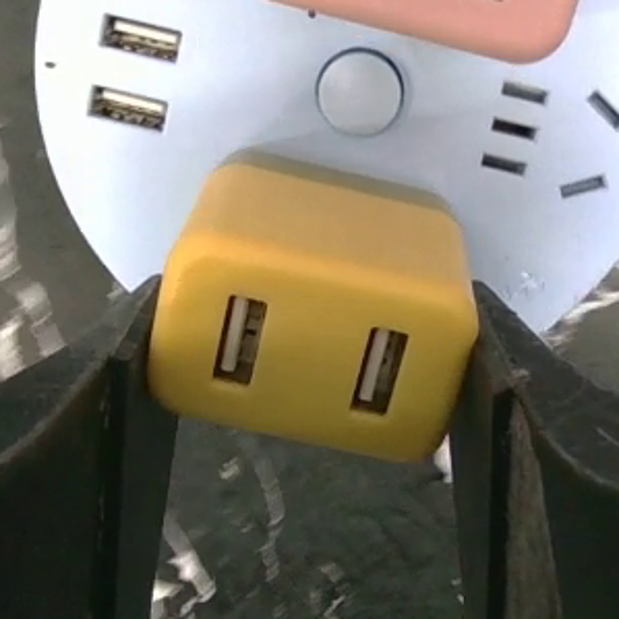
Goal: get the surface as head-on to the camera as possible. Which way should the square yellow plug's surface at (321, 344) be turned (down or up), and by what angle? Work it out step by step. Normal (right, down, forward): (-0.05, 0.38, -0.92)
Result: Turn it up by 25 degrees.
